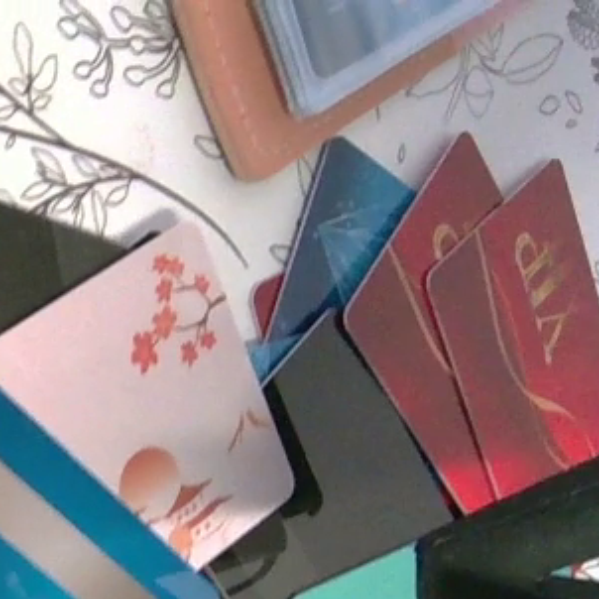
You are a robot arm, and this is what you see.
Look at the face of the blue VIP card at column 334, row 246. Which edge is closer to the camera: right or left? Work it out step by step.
Normal (right, down, forward): (0.78, -0.07, -0.63)
Result: Left.
